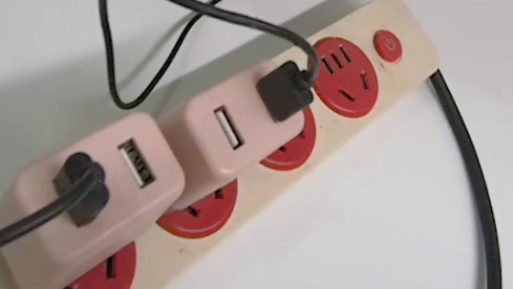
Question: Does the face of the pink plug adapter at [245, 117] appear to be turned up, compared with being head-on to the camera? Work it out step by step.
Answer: Normal (right, down, forward): (0.48, -0.27, -0.83)
Result: yes

